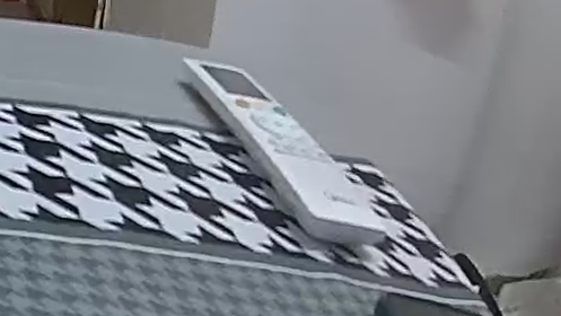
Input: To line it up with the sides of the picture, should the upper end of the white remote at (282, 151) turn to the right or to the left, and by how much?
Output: Turn it 39° to the right
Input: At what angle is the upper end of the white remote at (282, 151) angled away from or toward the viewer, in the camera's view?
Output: 54° away from the viewer
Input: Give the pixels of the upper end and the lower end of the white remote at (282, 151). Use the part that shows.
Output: (191, 49) and (362, 260)
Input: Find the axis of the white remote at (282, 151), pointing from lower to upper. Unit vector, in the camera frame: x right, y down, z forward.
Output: x=-0.41, y=-0.48, z=0.78
